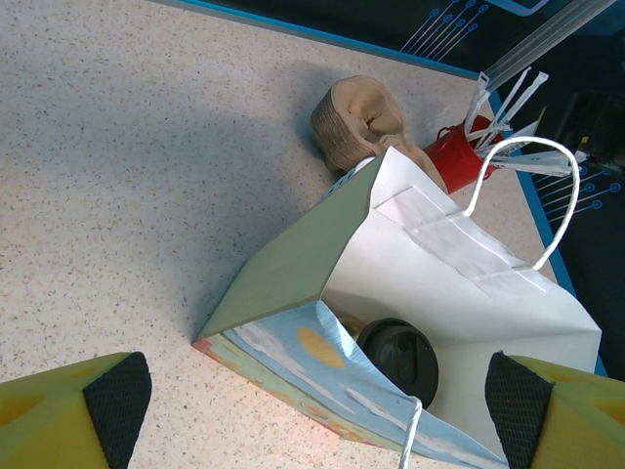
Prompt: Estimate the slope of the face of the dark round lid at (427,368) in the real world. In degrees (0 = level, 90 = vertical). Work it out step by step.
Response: Normal (right, down, forward): x=0.47, y=-0.26, z=-0.85
Up: x=0.47, y=-0.32, z=-0.82
Result: 4°

